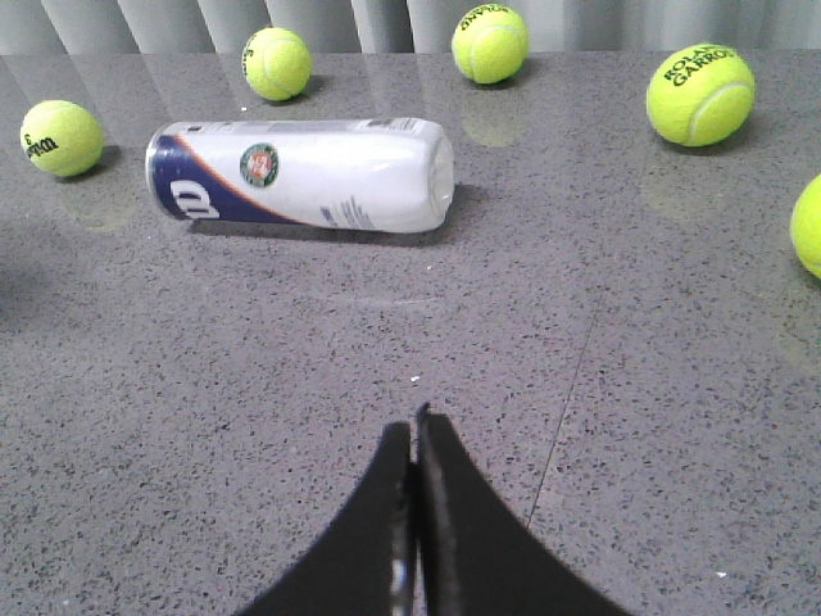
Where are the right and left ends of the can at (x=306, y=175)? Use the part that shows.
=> (x=453, y=174) and (x=145, y=175)
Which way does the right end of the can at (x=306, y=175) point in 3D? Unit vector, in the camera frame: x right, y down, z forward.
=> x=0.94, y=0.06, z=-0.33
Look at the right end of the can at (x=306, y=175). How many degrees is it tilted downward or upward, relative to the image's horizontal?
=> 0 degrees
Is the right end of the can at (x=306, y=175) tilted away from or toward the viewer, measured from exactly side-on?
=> toward
